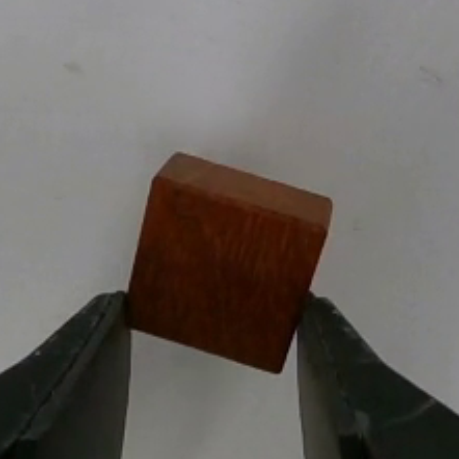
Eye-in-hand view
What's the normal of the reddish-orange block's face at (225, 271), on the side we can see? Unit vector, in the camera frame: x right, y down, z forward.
[-0.19, 0.36, -0.91]

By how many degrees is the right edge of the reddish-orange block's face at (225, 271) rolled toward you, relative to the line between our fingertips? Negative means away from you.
10

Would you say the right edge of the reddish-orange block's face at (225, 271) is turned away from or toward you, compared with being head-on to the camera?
toward

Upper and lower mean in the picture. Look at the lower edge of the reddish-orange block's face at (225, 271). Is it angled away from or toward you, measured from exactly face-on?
away

